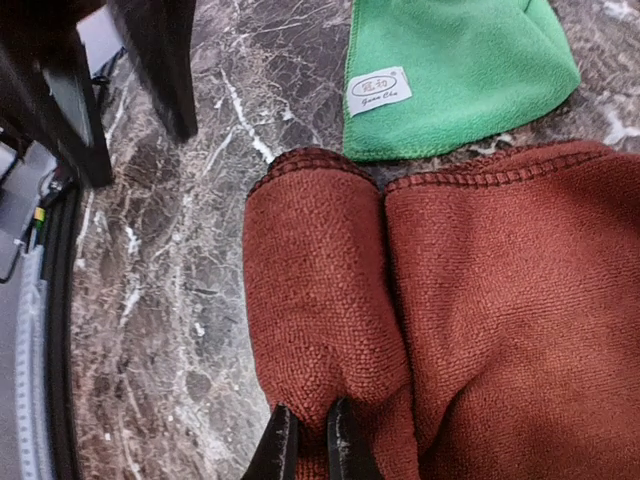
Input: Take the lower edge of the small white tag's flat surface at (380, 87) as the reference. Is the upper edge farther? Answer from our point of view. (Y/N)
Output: Y
